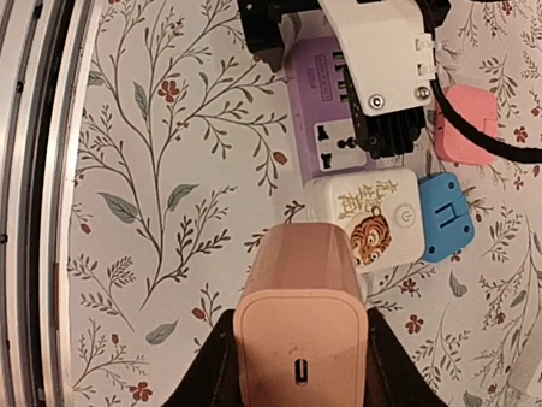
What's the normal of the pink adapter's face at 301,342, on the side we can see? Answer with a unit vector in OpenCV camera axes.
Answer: (-0.07, 0.24, -0.97)
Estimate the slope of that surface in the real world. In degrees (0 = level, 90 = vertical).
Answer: 16°
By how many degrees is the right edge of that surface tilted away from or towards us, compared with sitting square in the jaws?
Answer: Towards us by 1°
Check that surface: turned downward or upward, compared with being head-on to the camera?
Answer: Downward
